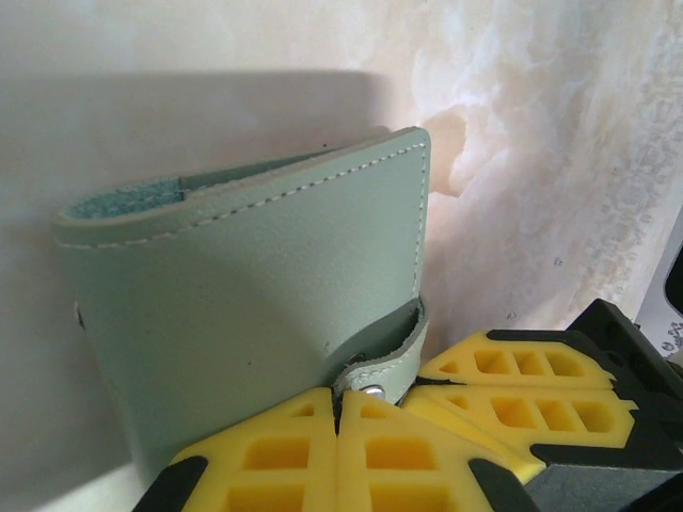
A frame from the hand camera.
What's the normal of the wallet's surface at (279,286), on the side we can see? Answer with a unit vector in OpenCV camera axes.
(0.69, 0.28, -0.67)
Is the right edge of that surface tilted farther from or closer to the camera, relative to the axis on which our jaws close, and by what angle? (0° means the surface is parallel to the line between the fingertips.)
Farther by 43°
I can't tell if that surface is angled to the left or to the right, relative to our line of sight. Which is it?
Right
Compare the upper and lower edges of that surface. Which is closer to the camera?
Upper
